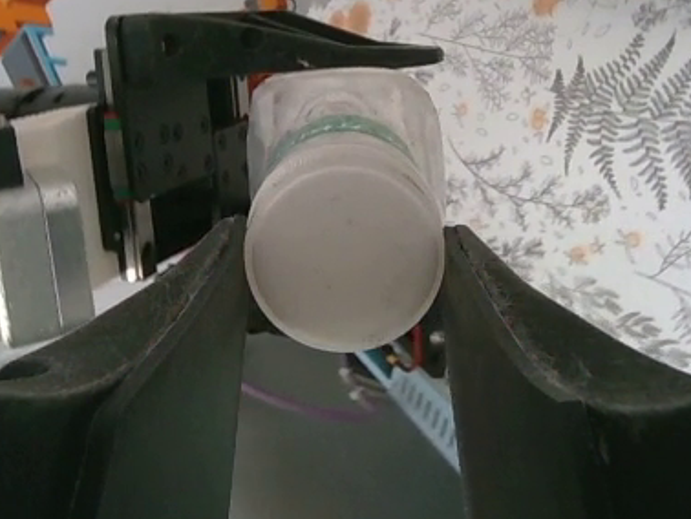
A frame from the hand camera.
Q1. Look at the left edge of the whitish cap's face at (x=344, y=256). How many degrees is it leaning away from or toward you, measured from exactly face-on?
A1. Away from me by 2°

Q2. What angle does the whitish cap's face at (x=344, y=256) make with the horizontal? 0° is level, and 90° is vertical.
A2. 58°

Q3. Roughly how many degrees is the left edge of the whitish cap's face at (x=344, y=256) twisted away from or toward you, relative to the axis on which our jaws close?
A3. Away from me by 1°

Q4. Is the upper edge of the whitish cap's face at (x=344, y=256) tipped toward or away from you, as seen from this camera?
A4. Toward me

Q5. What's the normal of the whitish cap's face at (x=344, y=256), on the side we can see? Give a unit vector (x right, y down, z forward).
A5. (-0.03, 0.36, -0.93)

